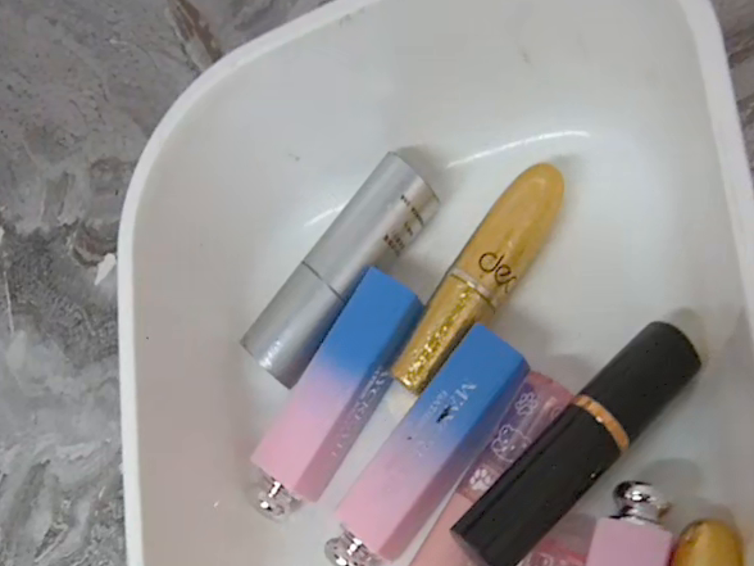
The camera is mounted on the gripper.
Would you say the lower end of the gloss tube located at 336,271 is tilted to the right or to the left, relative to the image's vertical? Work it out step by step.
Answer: Ends: lower 260,366; upper 417,170
Result: Left.
